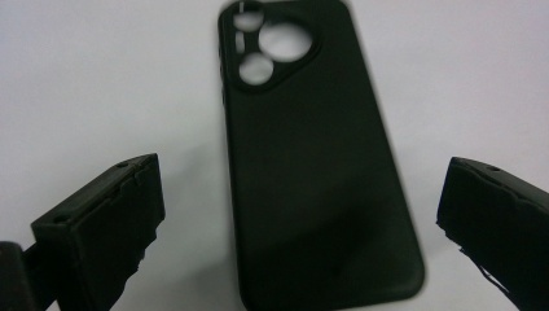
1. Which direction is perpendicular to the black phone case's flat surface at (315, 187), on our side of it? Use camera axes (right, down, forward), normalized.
(0.02, -0.30, -0.95)
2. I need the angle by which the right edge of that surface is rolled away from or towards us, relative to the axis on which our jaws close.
1° away
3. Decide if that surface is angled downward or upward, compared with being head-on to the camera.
up
